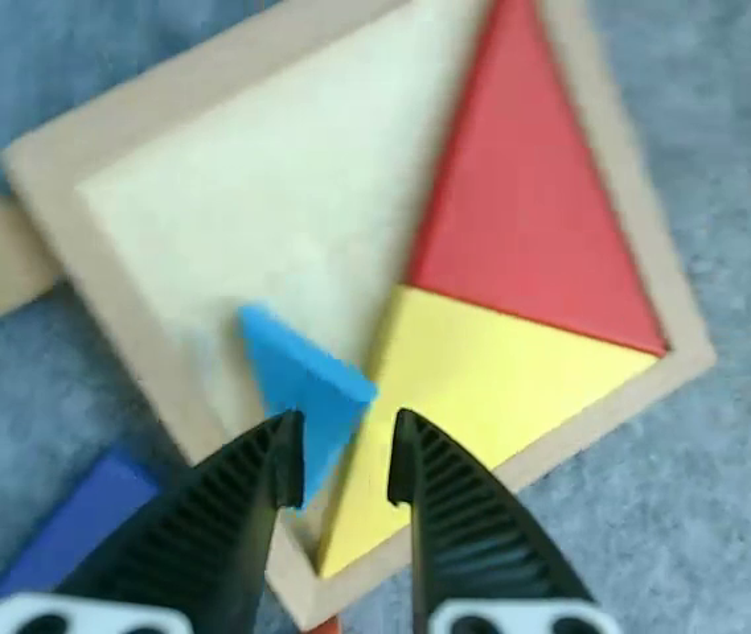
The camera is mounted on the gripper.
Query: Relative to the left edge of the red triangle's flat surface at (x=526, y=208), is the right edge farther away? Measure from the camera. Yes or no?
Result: yes
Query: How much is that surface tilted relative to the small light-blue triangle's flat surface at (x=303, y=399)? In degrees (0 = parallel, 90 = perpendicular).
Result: 38°
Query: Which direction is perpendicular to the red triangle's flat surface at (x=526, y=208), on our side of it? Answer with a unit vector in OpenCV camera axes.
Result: (0.25, 0.11, -0.96)
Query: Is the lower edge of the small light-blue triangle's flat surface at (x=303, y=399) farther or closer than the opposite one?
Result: farther
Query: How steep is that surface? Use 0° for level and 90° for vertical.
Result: 33°
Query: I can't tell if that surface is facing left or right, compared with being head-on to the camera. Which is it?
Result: left
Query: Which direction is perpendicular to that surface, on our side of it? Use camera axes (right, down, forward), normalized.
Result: (-0.34, 0.38, -0.86)
